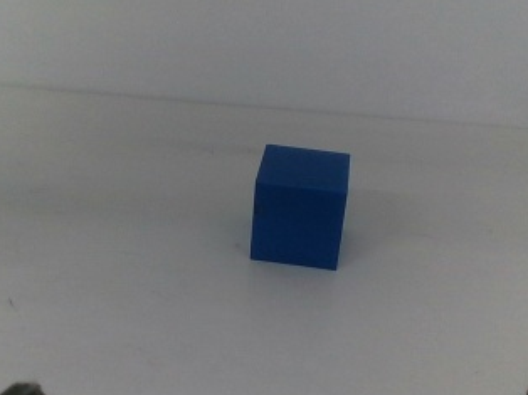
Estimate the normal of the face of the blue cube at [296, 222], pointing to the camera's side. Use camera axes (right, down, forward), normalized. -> x=-0.11, y=0.49, z=-0.87
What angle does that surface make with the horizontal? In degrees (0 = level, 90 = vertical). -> 88 deg.
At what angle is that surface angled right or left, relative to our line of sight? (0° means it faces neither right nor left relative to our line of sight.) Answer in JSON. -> {"direction": "left", "degrees": 5}
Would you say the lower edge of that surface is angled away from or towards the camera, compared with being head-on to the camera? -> Away.
